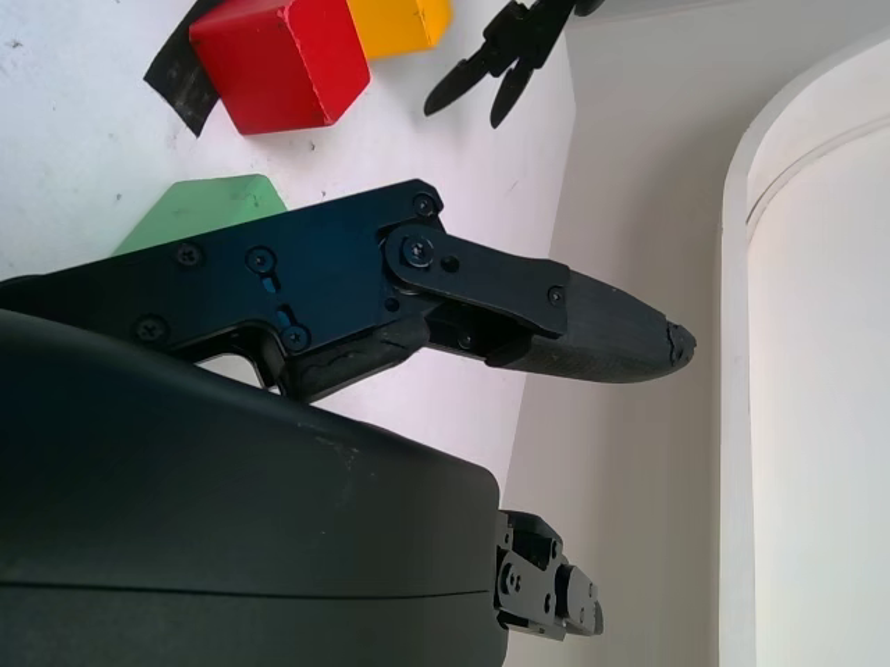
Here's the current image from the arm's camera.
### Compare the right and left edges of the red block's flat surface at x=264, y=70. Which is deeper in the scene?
left

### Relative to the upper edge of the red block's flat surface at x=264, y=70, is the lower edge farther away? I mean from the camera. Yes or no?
yes

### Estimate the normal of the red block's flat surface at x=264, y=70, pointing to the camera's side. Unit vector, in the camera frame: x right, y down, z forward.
[-0.38, 0.74, -0.56]

